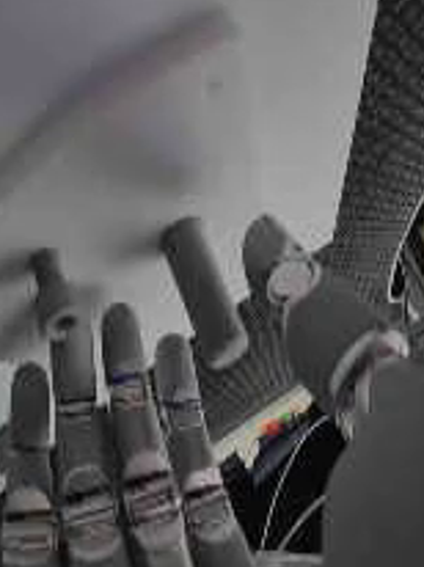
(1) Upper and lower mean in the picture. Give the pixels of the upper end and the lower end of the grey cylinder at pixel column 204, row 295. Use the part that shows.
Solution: column 177, row 223 and column 232, row 364
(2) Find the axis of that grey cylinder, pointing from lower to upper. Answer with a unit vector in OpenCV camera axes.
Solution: (-0.41, -0.83, 0.38)
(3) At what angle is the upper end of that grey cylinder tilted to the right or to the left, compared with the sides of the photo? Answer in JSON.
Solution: {"direction": "left", "degrees": 21}
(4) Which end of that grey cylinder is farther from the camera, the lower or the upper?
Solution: Upper
